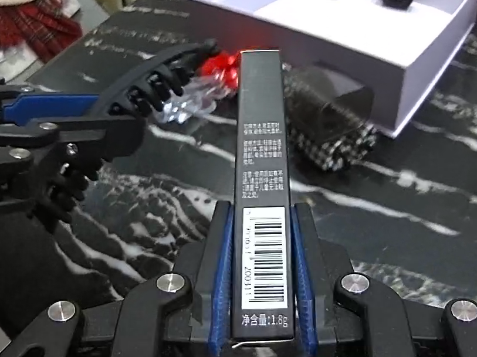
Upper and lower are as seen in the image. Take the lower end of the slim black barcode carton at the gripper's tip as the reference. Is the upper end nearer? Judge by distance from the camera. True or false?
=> false
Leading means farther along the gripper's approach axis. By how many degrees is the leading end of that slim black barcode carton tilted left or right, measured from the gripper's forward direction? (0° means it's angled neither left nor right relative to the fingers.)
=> left by 1°
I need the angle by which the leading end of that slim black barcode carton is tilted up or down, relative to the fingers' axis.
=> up by 34°
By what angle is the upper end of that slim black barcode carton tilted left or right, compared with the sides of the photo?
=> 0°
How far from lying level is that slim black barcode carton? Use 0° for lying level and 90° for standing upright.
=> 7°
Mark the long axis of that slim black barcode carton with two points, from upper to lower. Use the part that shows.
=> column 261, row 50 and column 263, row 340
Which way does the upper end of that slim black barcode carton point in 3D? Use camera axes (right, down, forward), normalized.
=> (0.03, -0.86, 0.52)
